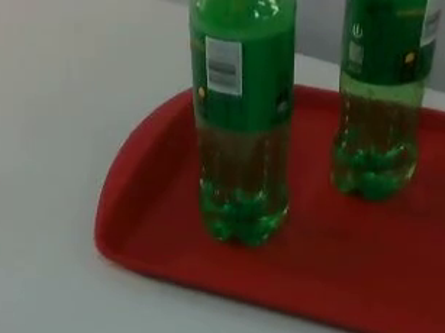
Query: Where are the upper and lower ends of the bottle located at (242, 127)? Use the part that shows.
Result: (243, 0) and (242, 245)
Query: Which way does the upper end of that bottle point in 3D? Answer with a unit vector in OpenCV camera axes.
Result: (-0.02, -0.80, -0.60)
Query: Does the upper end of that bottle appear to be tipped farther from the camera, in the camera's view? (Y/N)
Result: N
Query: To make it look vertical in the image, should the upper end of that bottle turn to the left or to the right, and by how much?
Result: 0°
